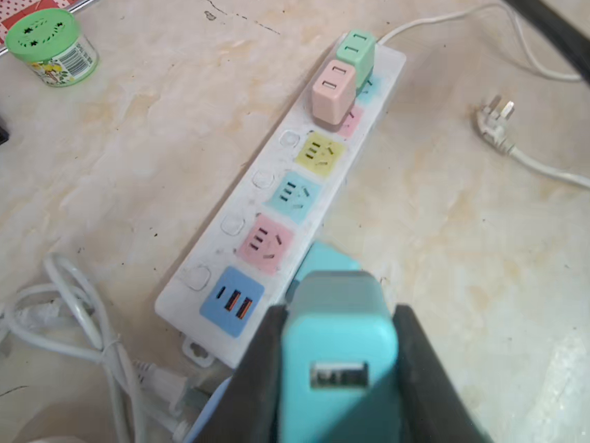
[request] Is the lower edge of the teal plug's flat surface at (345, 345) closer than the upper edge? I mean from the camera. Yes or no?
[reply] no
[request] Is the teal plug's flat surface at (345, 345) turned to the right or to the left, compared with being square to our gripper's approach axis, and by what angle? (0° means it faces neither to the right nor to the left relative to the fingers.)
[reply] 1 degree right
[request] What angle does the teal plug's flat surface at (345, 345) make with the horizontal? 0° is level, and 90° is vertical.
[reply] 28 degrees
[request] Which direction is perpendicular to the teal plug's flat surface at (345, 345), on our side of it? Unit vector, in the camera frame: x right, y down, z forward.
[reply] [-0.10, 0.12, -0.99]
